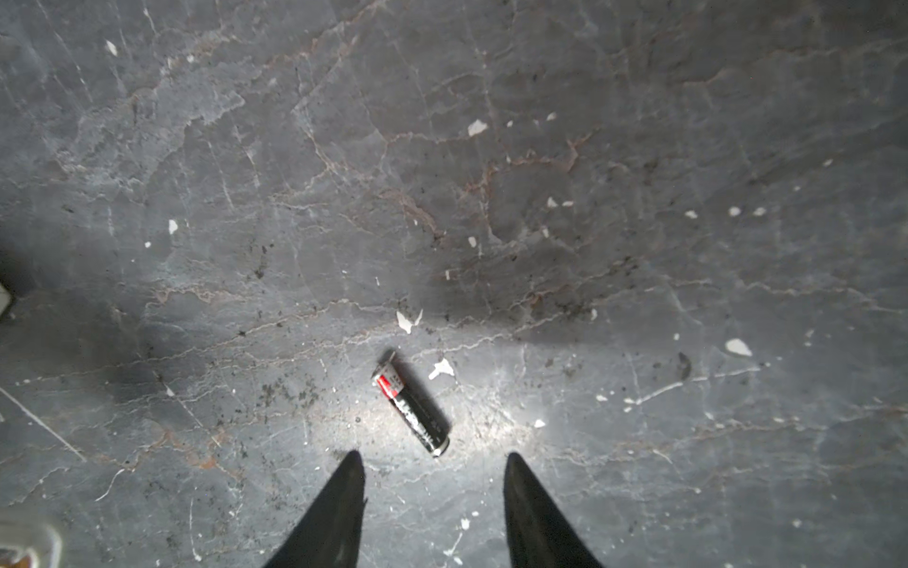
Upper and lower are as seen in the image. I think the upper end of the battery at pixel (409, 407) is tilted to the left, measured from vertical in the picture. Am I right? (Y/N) Y
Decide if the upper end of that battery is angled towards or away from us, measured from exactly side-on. towards
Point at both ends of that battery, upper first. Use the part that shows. (377, 366) and (443, 451)
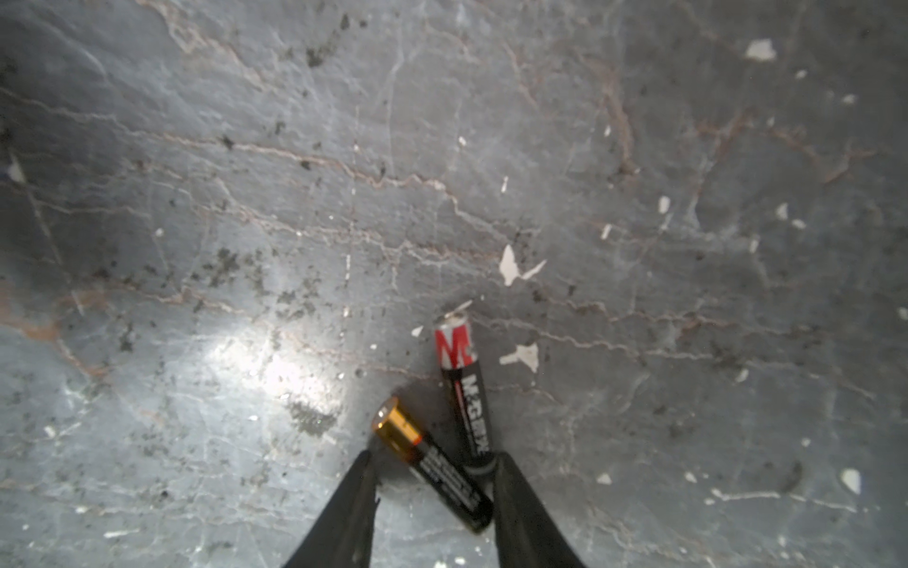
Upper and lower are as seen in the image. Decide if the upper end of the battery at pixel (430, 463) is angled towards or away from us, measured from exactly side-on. towards
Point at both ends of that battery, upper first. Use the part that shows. (378, 410) and (489, 523)
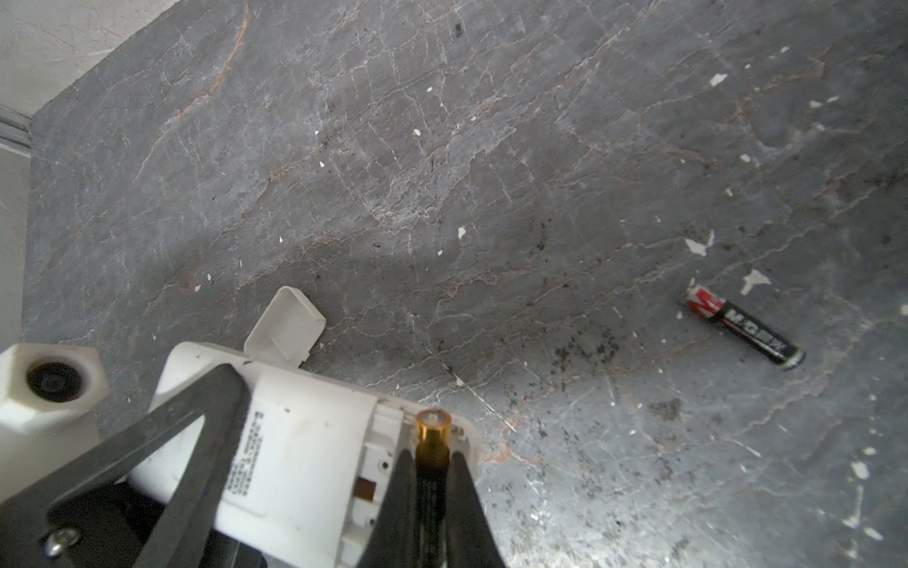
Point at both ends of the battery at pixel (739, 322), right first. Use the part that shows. (801, 362) and (688, 289)
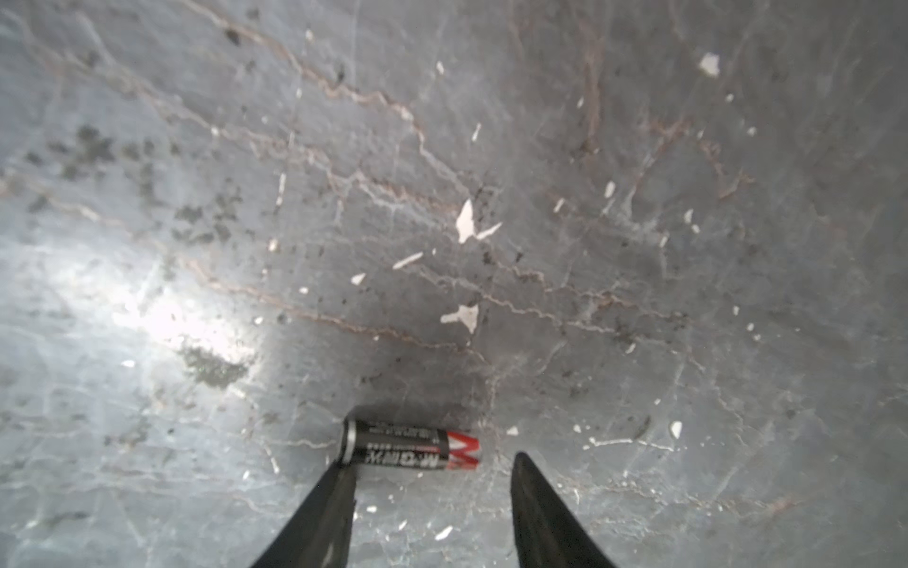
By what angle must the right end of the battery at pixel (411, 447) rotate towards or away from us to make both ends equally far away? turn it towards us by 19 deg
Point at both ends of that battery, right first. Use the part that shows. (480, 455) and (341, 438)
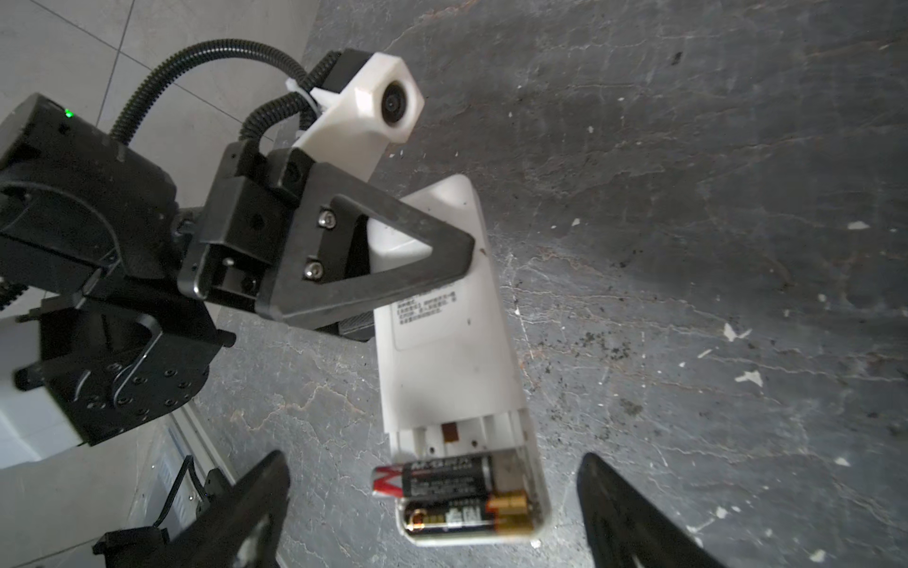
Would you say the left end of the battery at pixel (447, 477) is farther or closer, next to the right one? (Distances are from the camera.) farther
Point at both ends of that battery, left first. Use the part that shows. (371, 484) and (522, 471)
